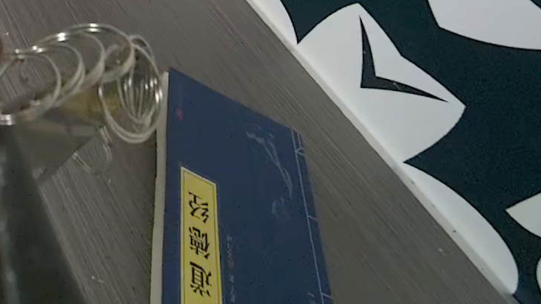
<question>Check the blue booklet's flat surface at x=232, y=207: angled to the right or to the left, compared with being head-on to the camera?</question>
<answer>To the right</answer>
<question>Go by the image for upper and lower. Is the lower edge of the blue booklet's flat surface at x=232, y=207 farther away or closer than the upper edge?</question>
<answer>Closer</answer>
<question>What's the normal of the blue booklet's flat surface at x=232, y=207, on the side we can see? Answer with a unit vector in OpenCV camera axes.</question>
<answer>(0.60, -0.40, -0.69)</answer>
